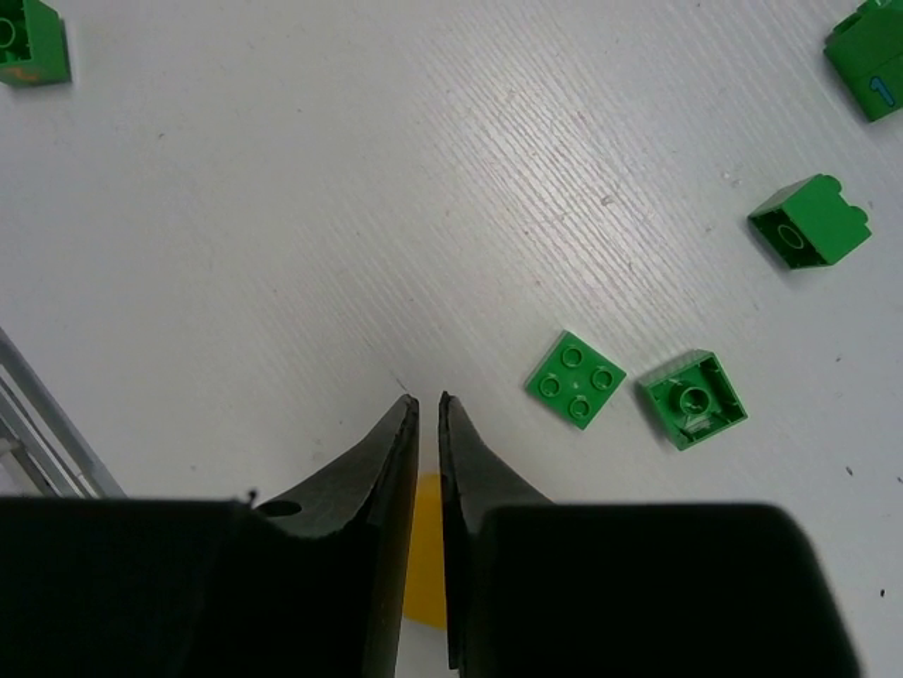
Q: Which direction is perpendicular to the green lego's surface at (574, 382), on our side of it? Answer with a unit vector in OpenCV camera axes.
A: (-0.15, 0.03, -0.99)
